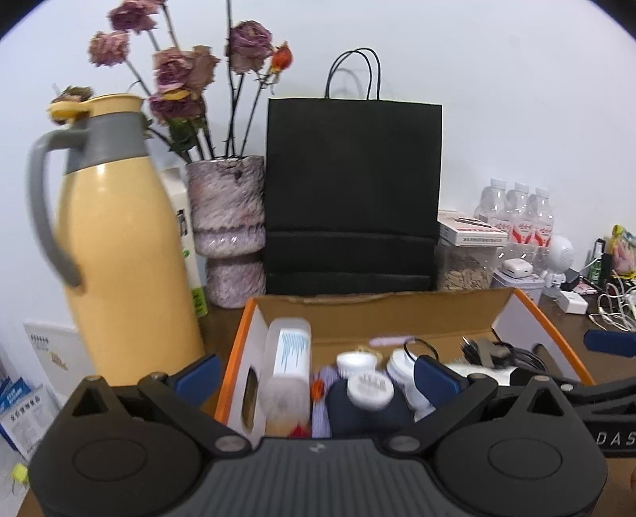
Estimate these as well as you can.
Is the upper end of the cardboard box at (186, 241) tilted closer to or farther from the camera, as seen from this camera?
Closer

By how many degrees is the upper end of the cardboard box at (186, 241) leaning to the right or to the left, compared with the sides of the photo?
11 deg left

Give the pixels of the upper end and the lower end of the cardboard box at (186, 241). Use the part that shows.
(175, 166) and (204, 315)

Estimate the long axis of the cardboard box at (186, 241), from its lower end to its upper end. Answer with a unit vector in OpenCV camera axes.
[-0.06, -0.94, -0.33]

